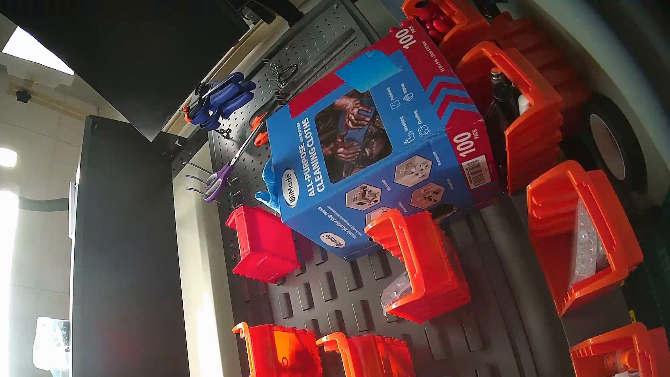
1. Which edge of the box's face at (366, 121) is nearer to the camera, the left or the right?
Right
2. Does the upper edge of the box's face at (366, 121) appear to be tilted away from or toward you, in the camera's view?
Away
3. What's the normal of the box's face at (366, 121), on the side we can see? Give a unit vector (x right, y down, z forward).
[-0.48, -0.44, -0.76]
